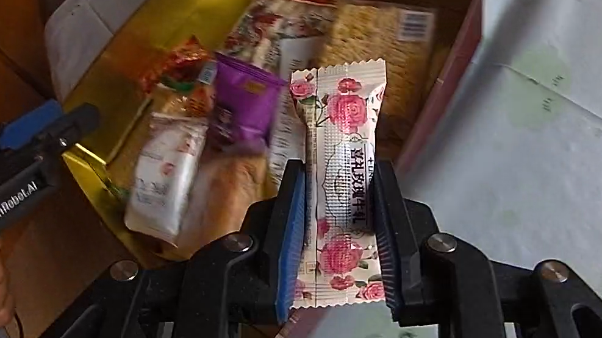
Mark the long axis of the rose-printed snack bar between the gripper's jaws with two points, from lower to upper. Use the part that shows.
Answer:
(x=340, y=308) and (x=339, y=59)
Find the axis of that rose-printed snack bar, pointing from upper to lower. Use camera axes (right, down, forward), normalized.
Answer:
[-0.01, 1.00, -0.06]
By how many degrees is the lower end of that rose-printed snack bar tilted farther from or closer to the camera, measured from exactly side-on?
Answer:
1 degree closer
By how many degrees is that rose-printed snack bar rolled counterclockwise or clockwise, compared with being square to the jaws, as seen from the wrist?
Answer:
0 degrees
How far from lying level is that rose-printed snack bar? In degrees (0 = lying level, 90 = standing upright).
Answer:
17 degrees
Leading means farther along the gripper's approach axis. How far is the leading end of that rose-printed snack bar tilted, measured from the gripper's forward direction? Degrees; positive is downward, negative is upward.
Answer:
-57
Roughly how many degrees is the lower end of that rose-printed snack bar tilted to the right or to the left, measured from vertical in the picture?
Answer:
0 degrees
